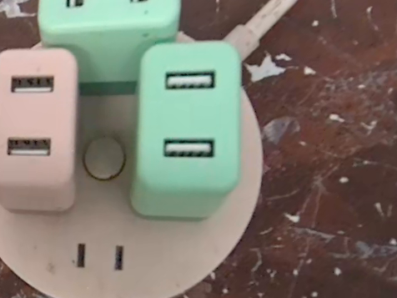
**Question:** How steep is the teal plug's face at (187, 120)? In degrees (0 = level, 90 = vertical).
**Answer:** 2°

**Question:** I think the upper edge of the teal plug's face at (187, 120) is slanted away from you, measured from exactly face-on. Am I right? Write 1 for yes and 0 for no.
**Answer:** 1

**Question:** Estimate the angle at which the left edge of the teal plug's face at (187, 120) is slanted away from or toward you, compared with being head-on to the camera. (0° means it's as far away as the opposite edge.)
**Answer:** Toward by 7°

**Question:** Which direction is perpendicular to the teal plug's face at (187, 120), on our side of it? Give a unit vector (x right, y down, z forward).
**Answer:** [0.14, -0.26, -0.95]

